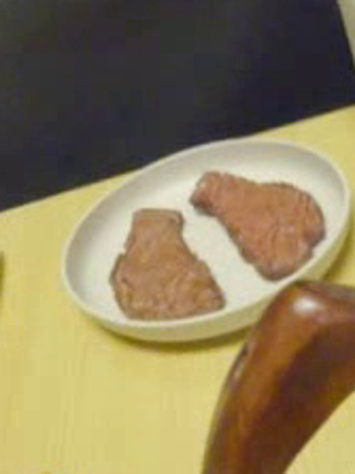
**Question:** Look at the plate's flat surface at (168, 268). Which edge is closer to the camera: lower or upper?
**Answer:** The lower edge.

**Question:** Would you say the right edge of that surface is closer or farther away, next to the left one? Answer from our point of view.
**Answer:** Closer.

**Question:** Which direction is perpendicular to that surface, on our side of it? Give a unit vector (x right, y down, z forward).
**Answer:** x=-0.38, y=-0.72, z=-0.58

